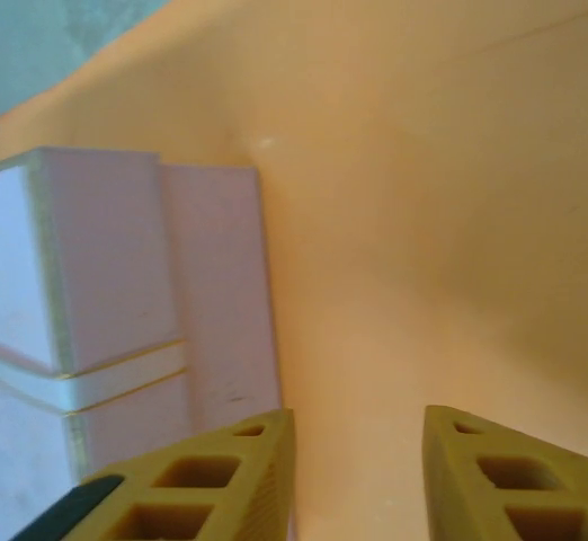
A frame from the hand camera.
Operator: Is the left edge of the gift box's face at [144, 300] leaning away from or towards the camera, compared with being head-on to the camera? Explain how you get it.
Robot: Normal (right, down, forward): [0.75, -0.02, -0.66]
Result: towards
